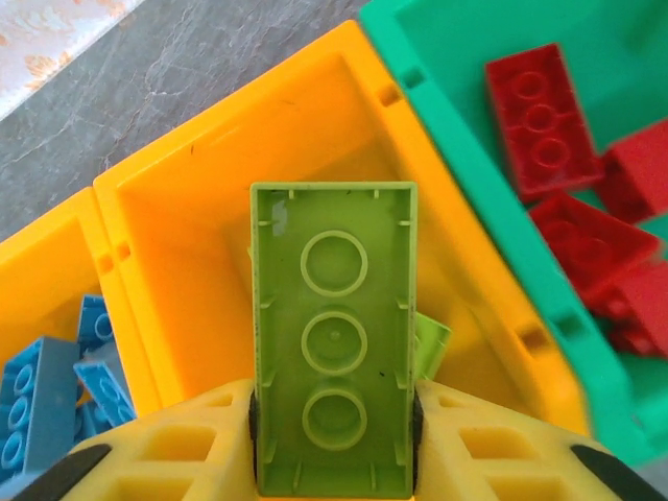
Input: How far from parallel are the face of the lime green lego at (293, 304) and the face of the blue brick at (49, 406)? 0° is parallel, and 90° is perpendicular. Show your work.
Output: Normal (right, down, forward): (-0.03, 0.03, -1.00)
Other normal: (0.75, -0.54, -0.40)
Result: 69 deg
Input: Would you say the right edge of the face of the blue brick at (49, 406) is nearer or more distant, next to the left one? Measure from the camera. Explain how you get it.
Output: Normal (right, down, forward): (0.75, -0.54, -0.40)
Result: more distant
